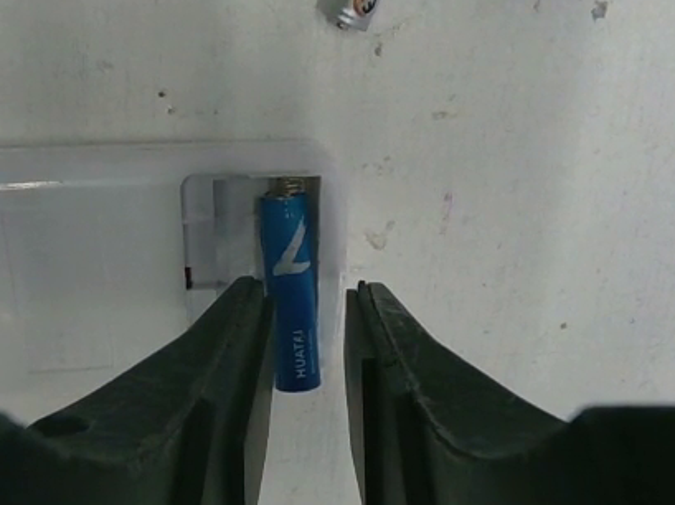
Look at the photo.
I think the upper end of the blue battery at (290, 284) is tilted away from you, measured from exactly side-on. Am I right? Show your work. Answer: Ends: upper (280, 179); lower (301, 391)
Axis, lower to upper (right, down, forward): (-0.07, -0.95, -0.32)
Result: No.
